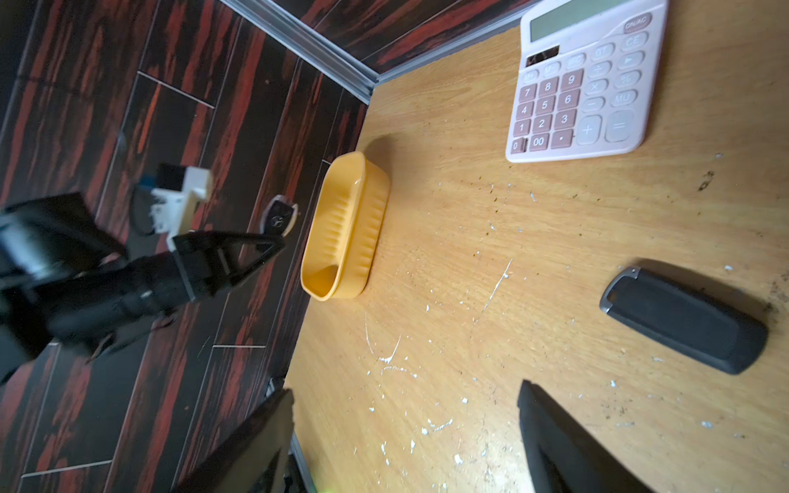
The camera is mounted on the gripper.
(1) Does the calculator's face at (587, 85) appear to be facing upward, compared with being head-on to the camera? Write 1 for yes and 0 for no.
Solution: 1
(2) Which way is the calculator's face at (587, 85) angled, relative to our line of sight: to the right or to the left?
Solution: to the left
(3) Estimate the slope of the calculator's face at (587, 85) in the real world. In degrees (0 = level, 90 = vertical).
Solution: 7°
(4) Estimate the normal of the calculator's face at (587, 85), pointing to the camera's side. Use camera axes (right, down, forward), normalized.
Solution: (-0.80, -0.12, -0.59)
